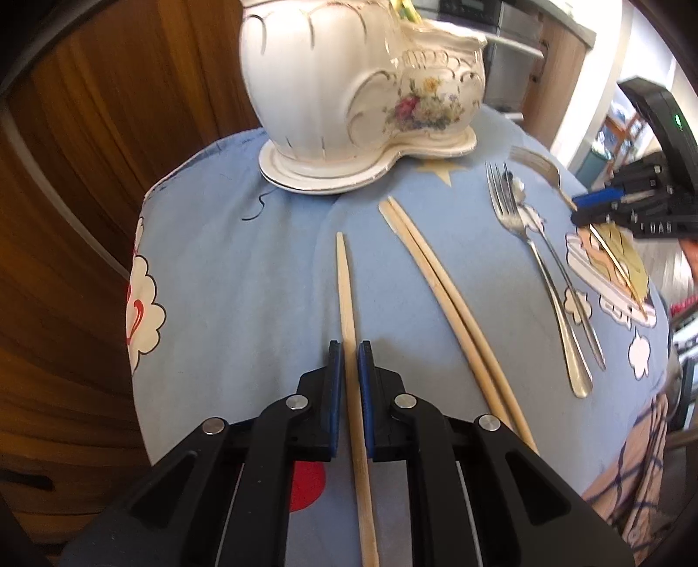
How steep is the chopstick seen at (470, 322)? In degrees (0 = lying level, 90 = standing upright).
1°
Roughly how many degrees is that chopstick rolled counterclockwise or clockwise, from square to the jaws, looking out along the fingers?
29° counterclockwise
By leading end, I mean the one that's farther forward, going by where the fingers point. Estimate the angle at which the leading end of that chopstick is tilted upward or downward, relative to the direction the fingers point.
45° upward
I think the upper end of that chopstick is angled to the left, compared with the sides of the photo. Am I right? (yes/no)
yes
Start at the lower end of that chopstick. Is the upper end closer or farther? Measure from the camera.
farther
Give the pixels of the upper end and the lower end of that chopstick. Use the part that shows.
(389, 196) and (532, 455)
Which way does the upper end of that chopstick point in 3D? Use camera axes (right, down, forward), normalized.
(-0.37, -0.81, 0.46)
